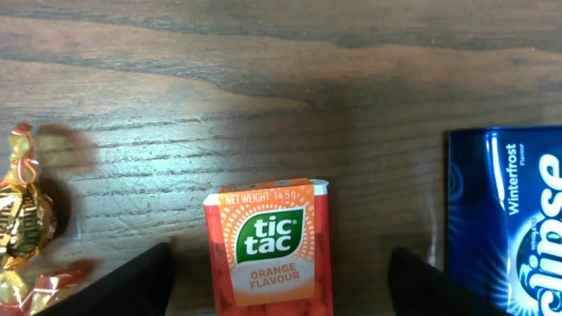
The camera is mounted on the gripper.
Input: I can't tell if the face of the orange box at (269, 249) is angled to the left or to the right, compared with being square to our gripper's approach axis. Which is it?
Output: Right.
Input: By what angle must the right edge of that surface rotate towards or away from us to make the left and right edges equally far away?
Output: Turn it towards us by 4°.
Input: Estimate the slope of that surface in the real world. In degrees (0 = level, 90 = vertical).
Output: 2°.
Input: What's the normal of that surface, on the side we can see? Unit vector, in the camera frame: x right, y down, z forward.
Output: (0.10, 0.03, -0.99)
